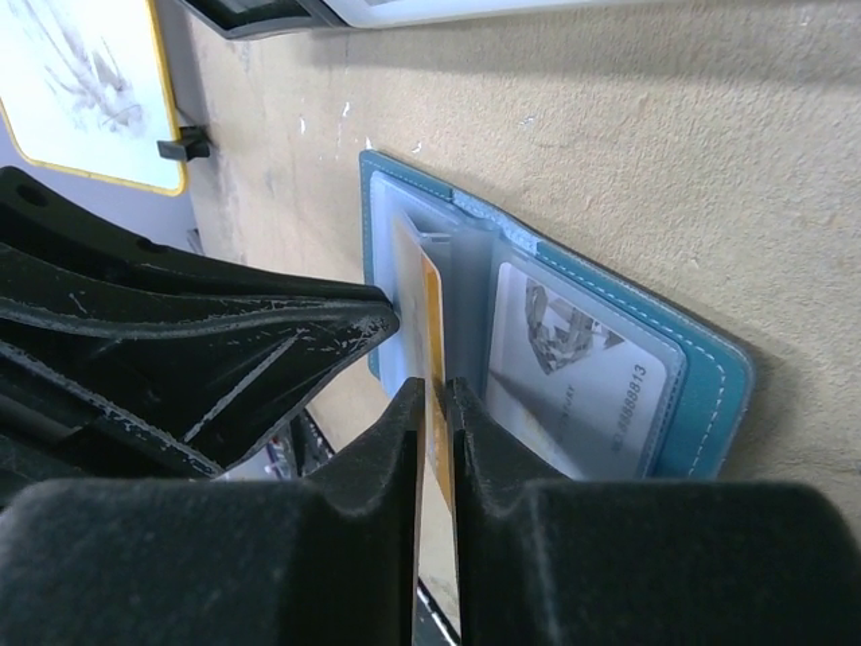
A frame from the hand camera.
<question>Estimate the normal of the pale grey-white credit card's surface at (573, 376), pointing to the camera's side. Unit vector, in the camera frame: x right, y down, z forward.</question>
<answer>[-0.88, 0.21, -0.43]</answer>
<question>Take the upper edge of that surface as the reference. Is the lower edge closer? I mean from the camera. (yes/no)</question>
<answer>no</answer>
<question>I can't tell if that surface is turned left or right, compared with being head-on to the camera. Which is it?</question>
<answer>left</answer>
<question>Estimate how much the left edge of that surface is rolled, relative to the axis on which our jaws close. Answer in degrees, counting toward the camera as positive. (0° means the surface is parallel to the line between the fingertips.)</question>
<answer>-60</answer>
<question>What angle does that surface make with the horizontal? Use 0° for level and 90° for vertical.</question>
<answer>4°</answer>
